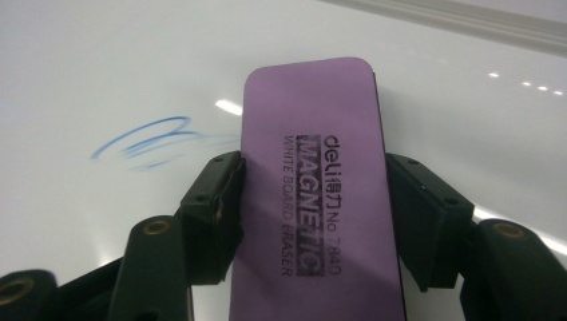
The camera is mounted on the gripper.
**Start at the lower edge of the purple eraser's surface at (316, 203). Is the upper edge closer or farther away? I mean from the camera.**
Farther away.

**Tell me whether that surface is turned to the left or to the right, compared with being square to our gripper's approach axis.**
Left.

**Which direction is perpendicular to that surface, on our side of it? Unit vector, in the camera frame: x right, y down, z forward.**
(-0.16, -0.33, -0.93)

